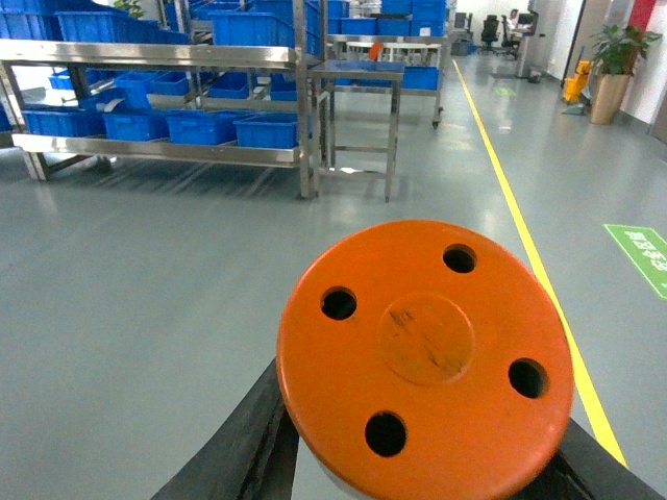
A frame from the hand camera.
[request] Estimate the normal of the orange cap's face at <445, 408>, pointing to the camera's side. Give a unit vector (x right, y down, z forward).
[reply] (-0.05, -0.24, -0.97)
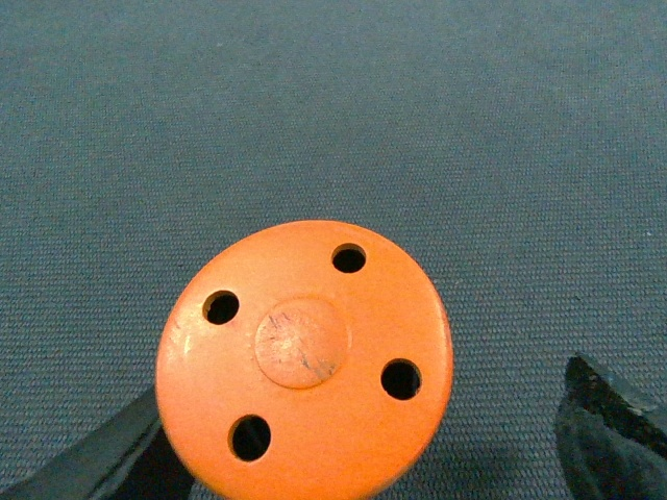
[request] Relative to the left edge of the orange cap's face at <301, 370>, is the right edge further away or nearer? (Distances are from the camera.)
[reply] Nearer
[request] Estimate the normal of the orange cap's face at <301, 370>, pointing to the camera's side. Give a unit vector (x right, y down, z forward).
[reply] (-0.08, -0.39, -0.92)
